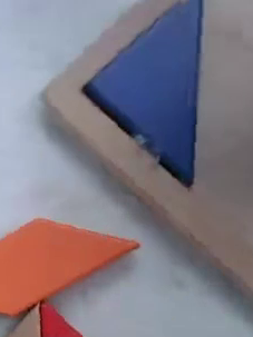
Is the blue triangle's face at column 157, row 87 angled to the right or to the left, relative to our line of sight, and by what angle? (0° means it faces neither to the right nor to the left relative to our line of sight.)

to the right by 6°

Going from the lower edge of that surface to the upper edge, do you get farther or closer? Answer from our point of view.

farther

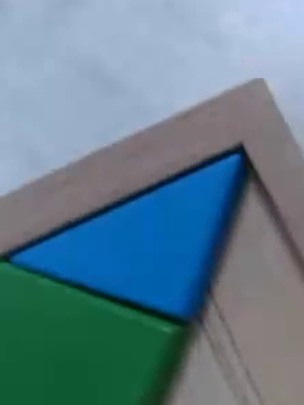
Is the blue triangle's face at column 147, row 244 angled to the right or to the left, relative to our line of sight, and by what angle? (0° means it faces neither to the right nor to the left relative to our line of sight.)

to the left by 19°

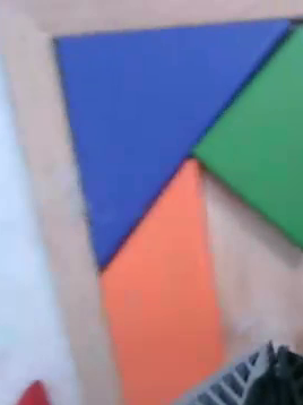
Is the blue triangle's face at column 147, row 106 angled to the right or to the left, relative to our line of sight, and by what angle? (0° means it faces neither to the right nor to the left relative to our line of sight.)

to the left by 16°

